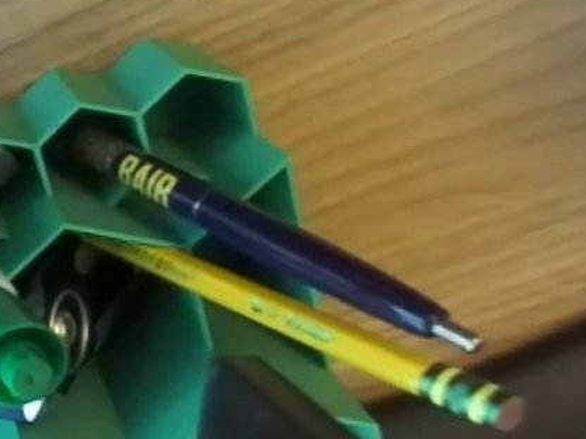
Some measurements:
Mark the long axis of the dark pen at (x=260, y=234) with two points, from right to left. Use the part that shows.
(x=479, y=346) and (x=71, y=137)
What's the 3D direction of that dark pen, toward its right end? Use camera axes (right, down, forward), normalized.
[0.72, 0.40, -0.56]
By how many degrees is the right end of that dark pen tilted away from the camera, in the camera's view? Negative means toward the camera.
-36
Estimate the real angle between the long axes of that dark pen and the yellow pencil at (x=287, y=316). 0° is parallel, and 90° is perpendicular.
7°
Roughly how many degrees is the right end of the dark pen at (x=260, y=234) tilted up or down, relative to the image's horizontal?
27° down
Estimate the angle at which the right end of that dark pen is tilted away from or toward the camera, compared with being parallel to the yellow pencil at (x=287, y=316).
4° away from the camera
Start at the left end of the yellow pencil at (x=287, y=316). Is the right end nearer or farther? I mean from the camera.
nearer
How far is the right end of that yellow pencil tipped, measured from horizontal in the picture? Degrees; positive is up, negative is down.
-24
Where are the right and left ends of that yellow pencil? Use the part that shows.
(x=520, y=419) and (x=92, y=230)
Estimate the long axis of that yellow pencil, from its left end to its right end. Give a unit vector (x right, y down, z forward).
[0.74, 0.30, -0.61]
